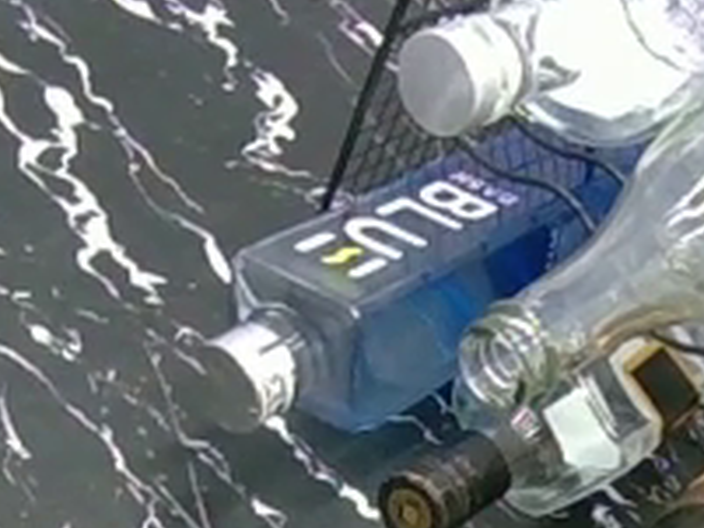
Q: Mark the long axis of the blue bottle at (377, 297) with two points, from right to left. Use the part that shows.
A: (562, 180) and (194, 415)
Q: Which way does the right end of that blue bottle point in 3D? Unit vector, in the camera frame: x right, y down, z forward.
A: x=0.67, y=-0.41, z=0.62
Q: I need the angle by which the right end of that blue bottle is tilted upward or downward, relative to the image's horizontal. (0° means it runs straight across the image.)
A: 33 degrees up.
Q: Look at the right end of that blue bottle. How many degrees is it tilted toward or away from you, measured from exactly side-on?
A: 39 degrees away.
